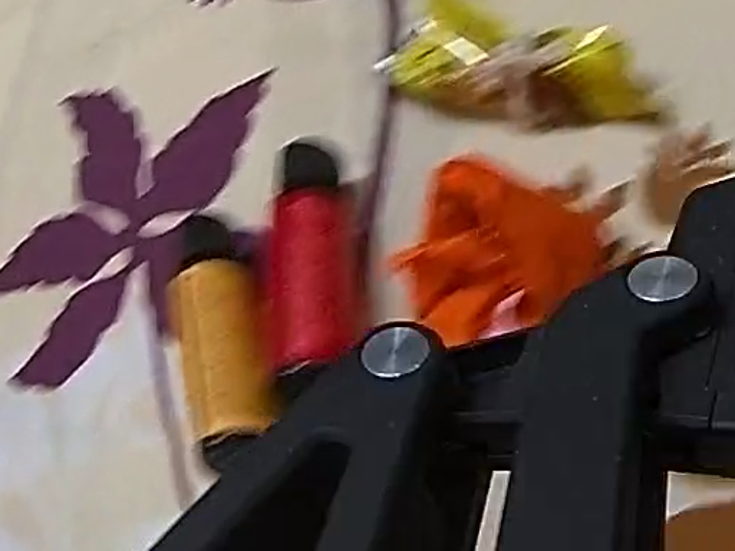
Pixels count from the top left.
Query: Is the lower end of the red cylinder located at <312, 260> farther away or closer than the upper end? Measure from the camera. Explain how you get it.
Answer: Ends: lower <315, 379>; upper <315, 140>
Axis, upper to lower (right, down, forward): [0.00, 0.82, -0.57]
Result: Closer
